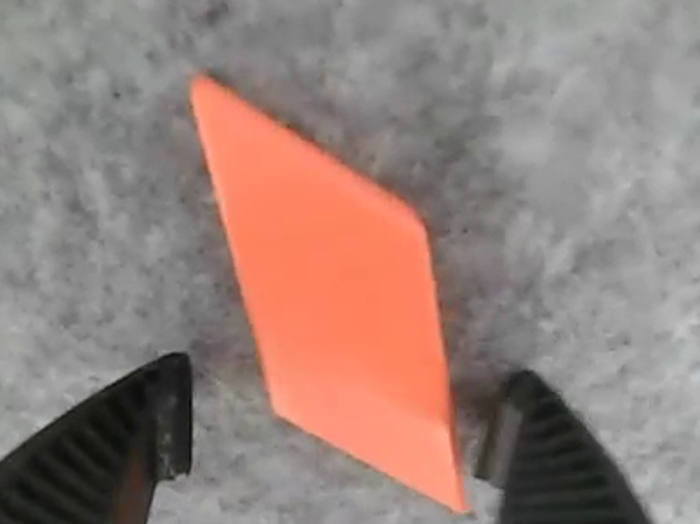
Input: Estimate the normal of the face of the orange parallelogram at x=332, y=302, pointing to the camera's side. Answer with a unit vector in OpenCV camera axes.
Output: [-0.02, 0.41, -0.91]
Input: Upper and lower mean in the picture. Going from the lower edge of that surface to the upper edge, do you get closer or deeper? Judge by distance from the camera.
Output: closer
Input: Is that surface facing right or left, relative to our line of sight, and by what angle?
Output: left by 3°
